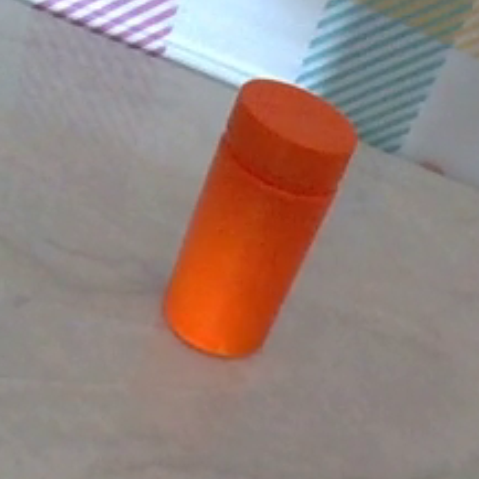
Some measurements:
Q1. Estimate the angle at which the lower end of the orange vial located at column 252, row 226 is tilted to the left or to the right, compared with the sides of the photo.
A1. To the left by 19 degrees

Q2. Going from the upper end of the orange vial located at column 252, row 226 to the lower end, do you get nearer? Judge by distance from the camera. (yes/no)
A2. No

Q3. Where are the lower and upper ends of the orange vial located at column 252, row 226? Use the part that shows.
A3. column 208, row 353 and column 300, row 89

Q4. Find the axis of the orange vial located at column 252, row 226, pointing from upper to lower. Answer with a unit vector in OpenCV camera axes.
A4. x=-0.30, y=0.82, z=0.49

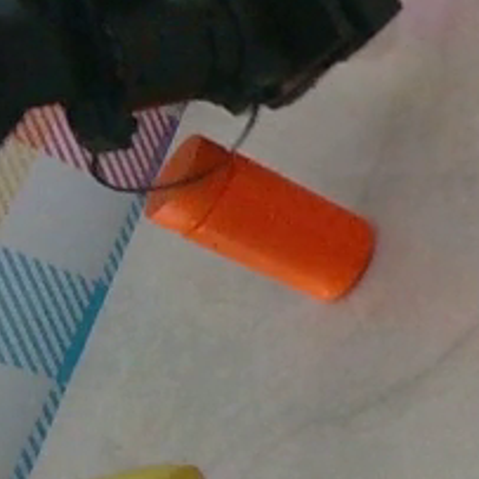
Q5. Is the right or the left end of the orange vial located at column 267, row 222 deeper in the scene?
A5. The right end

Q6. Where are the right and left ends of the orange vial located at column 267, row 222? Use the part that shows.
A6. column 366, row 267 and column 161, row 174

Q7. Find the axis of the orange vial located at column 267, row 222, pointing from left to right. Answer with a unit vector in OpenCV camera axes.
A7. x=0.84, y=0.40, z=0.36

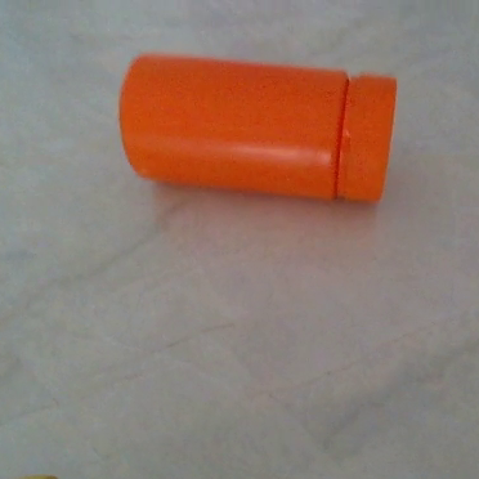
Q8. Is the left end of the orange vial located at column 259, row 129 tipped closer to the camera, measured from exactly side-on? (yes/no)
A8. No

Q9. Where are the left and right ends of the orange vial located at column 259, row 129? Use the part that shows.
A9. column 120, row 112 and column 390, row 146

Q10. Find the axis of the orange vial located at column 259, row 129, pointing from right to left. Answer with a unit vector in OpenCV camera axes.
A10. x=-0.96, y=-0.14, z=0.25

